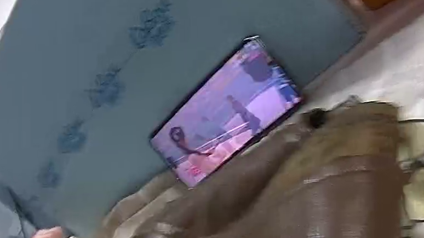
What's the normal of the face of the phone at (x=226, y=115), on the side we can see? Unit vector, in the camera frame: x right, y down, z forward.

(-0.44, 0.25, -0.86)

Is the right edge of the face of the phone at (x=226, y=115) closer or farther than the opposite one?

Closer.

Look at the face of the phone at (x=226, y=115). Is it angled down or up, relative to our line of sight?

Down.

